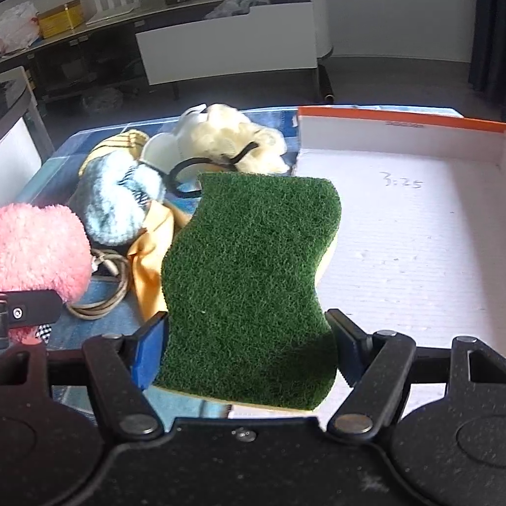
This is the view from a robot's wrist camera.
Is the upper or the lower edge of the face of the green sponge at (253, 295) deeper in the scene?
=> upper
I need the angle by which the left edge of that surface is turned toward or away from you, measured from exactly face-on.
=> 6° away
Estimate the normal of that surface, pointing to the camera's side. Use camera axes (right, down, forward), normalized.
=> [-0.10, -0.45, -0.89]
